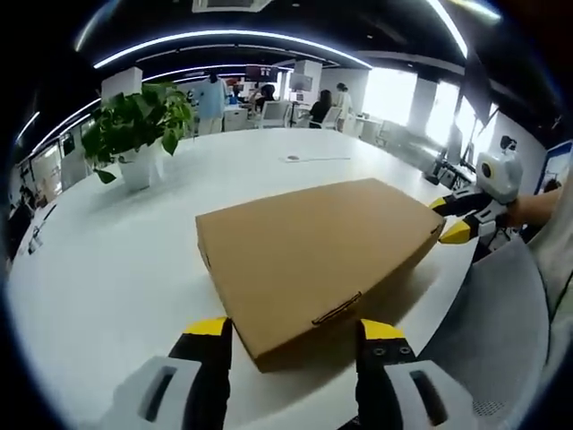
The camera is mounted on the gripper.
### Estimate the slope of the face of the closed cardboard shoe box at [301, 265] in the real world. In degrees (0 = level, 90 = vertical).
4 degrees.

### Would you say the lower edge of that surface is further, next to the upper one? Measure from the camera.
No.

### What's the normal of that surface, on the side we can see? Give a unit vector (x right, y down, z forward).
x=0.02, y=-0.84, z=-0.54

